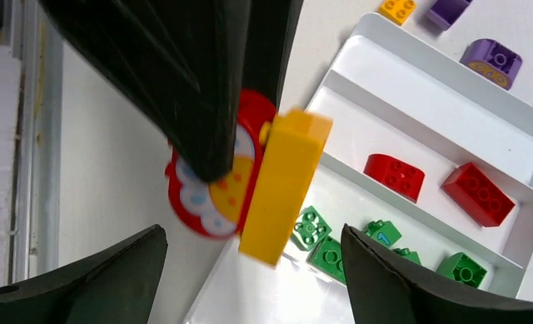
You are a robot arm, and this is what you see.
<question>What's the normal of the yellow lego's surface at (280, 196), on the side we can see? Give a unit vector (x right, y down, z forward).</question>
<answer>[-0.23, 0.32, -0.92]</answer>
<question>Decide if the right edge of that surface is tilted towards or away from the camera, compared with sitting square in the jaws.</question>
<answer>Towards.</answer>
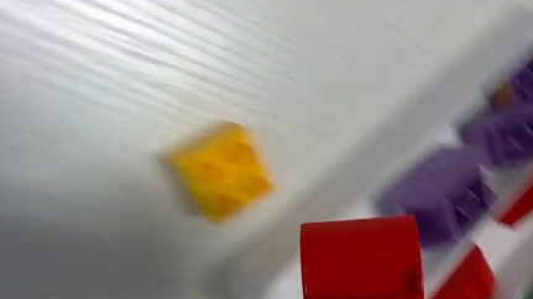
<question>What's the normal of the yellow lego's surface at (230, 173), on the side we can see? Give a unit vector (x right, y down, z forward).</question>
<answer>[0.41, 0.14, -0.90]</answer>
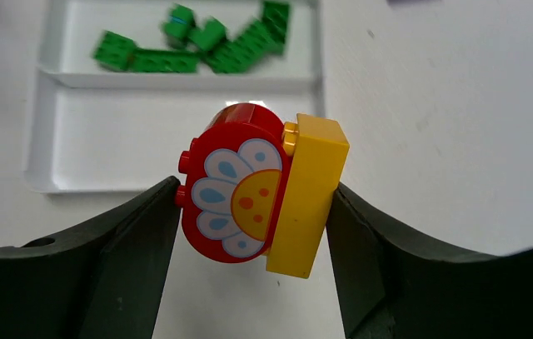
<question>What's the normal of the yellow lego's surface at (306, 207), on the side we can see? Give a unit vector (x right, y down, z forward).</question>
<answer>[-0.01, 0.40, -0.92]</answer>
